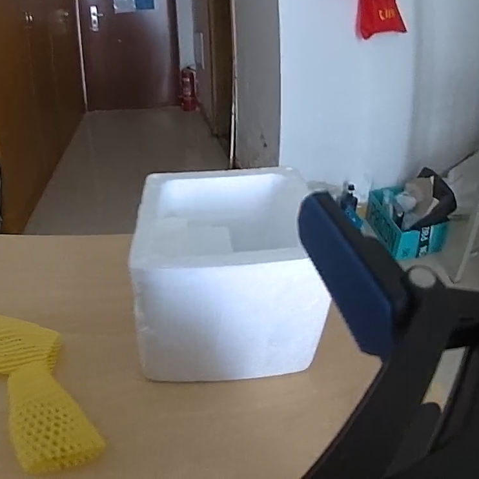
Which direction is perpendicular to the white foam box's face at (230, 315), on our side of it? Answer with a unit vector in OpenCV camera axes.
x=0.12, y=0.57, z=-0.81

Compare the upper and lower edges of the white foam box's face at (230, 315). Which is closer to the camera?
Upper

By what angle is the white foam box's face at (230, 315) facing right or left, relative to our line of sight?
7° right

